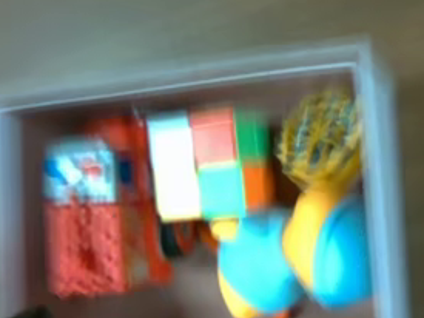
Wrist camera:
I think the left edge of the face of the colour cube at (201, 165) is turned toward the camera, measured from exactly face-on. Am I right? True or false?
false
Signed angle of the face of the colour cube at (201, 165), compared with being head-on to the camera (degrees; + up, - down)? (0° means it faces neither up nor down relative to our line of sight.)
0
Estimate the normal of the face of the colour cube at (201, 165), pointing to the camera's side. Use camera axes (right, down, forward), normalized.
(-0.44, -0.02, -0.90)
